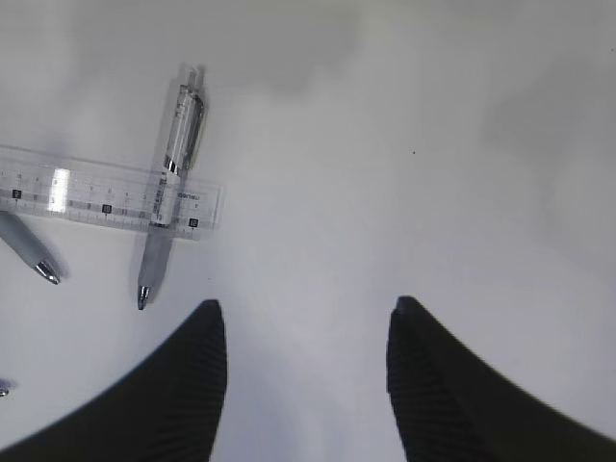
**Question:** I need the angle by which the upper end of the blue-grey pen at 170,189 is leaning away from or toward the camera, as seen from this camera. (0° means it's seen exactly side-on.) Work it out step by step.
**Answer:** Ends: upper 198,69; lower 141,309
Axis, lower to upper (right, down, forward): x=0.25, y=-0.96, z=-0.13
Result: 7 degrees toward

